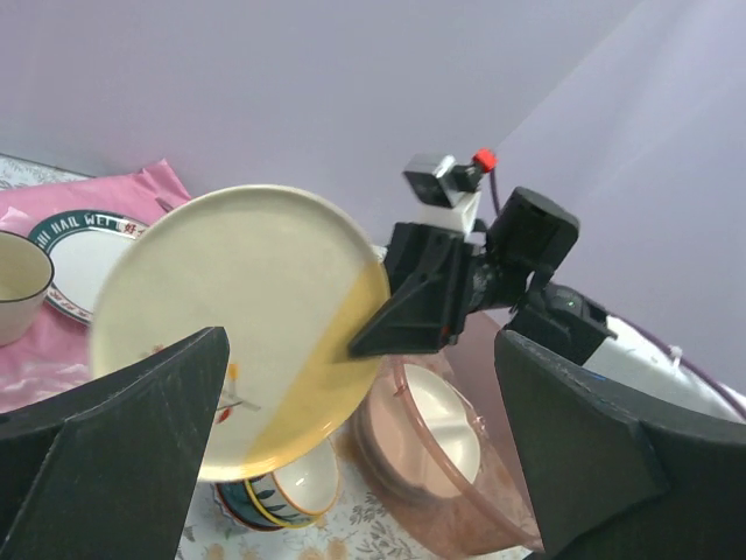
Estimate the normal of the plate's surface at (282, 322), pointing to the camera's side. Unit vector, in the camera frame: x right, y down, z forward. x=0.43, y=0.26, z=-0.86
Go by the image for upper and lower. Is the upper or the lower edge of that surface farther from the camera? lower
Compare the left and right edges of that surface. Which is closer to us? left
